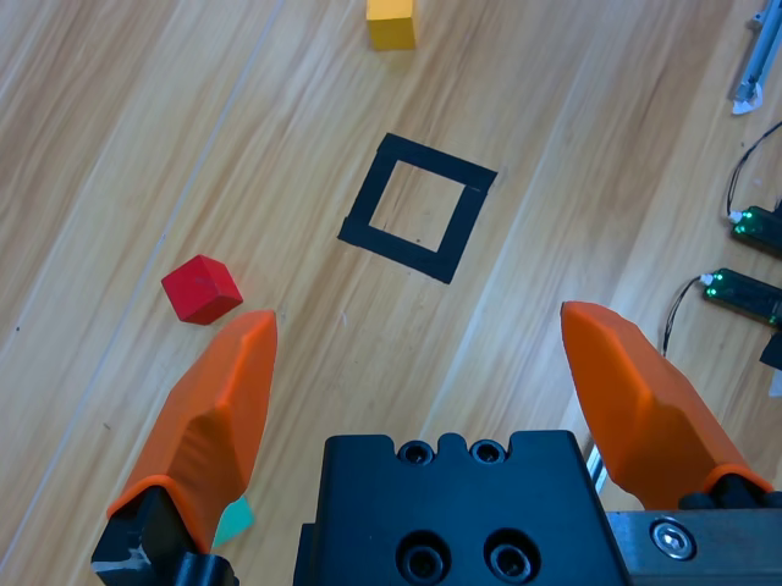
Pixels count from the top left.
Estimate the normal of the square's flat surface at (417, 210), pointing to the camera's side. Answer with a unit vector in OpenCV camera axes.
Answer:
(-0.16, -0.16, -0.97)
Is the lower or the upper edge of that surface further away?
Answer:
upper
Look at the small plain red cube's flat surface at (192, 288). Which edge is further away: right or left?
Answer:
left
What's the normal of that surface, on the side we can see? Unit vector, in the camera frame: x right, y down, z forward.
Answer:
(-0.18, -0.09, -0.98)
